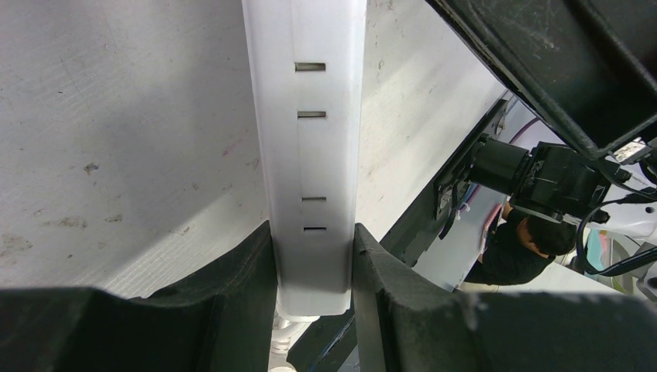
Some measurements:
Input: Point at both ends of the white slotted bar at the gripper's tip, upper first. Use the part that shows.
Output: (x=301, y=0) and (x=314, y=315)
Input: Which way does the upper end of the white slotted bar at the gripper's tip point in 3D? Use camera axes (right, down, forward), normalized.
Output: [-0.01, -0.84, -0.54]
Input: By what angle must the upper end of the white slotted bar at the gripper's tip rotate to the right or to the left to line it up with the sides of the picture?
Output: turn it to the right by 2°
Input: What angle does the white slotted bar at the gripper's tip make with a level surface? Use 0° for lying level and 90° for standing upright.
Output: 1°
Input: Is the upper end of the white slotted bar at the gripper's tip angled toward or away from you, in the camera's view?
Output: toward me
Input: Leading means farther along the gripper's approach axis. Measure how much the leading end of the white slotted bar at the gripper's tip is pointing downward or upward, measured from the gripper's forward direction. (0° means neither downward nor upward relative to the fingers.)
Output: upward by 73°
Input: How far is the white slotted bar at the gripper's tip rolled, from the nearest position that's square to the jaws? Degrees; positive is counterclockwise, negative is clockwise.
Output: 0
